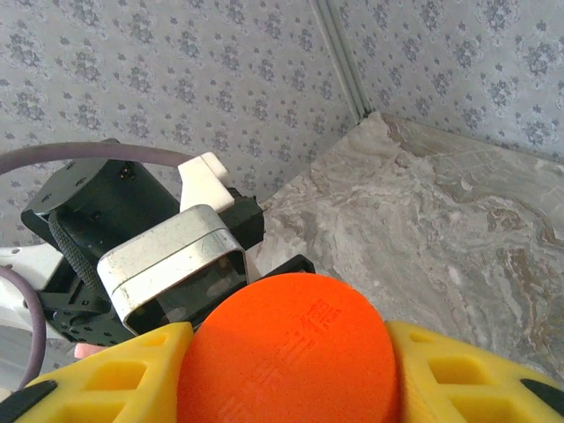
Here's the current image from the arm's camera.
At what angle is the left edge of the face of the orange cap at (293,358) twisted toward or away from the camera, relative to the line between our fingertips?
away by 5 deg
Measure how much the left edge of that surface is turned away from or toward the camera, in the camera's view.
away by 5 deg
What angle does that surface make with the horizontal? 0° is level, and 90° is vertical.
20 deg
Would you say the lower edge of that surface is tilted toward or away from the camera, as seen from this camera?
toward
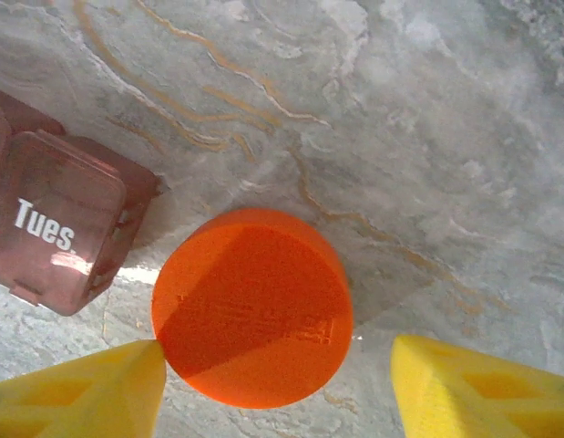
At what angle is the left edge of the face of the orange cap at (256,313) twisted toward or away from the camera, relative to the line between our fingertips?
away by 6 deg
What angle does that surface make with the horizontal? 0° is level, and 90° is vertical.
2 deg
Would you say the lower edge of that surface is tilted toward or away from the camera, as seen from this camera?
away
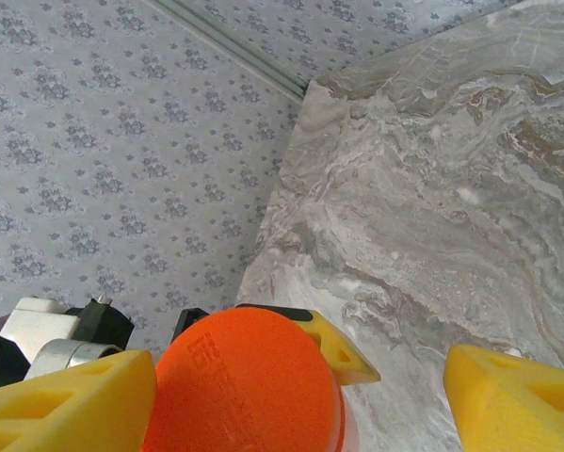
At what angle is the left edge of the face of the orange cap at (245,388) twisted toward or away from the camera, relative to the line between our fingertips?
away by 7 deg
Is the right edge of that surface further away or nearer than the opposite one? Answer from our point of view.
nearer
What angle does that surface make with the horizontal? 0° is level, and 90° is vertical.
42 deg
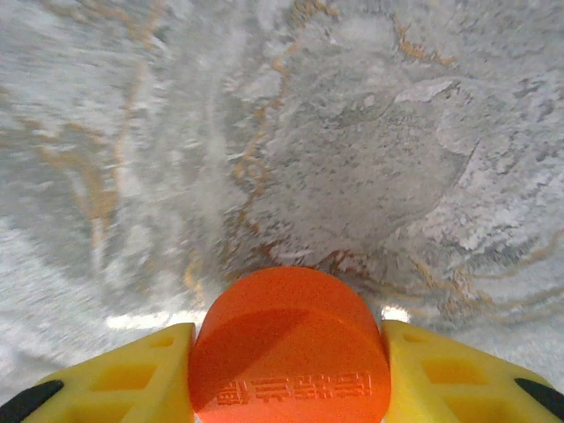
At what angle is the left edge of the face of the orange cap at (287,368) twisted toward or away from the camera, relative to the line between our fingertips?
away by 1 deg
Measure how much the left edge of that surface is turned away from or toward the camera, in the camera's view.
away by 1 deg
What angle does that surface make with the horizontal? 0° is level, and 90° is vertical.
3 deg
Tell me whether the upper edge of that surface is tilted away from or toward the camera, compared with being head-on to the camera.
toward
